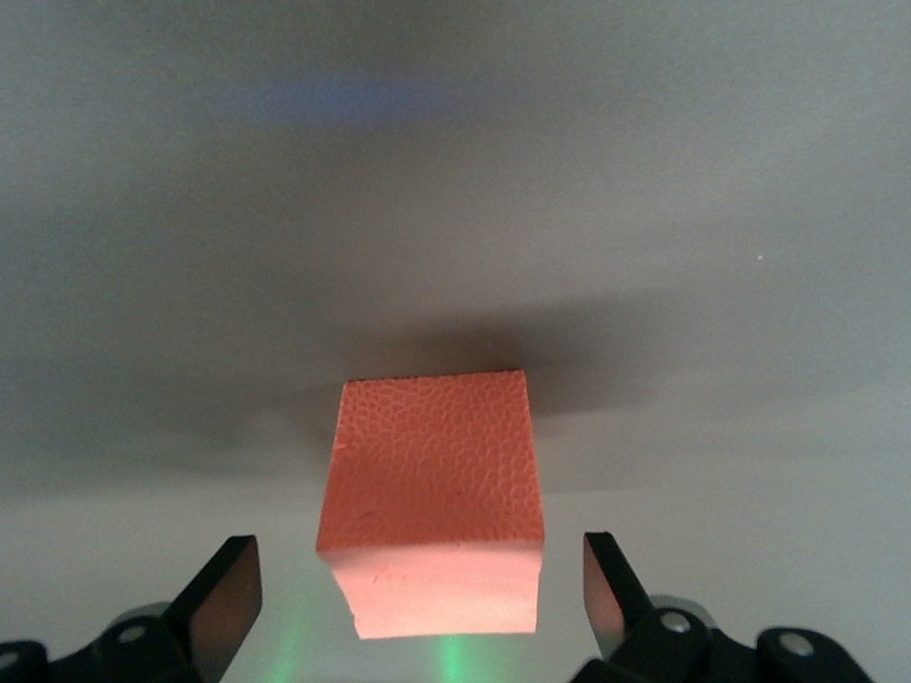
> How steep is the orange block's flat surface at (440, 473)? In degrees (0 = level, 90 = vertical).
87 degrees
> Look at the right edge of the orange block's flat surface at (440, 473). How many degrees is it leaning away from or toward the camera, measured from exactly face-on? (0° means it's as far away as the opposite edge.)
toward the camera by 9 degrees
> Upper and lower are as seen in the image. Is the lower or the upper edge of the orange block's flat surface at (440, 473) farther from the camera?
the upper edge
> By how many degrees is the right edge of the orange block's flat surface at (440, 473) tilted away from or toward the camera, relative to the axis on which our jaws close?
toward the camera by 6 degrees
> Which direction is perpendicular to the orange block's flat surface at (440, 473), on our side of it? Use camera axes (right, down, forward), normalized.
[-0.11, -0.70, -0.71]
